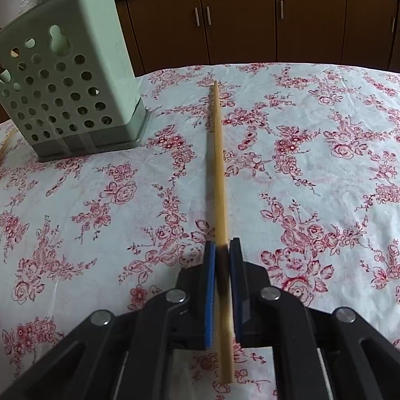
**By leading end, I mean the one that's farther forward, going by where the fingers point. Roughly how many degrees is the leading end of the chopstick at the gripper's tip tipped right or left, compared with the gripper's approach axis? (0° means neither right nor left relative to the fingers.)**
left by 3°

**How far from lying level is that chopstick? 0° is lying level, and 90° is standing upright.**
1°

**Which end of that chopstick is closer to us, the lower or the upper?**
the lower end

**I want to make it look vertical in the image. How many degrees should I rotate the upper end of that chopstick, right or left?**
turn it right by 2°

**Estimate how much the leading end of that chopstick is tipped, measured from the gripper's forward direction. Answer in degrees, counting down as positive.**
-36

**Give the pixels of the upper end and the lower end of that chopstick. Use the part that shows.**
[215, 80] and [227, 383]

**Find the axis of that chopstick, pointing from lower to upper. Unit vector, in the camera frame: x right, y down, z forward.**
x=0.02, y=-0.81, z=0.59

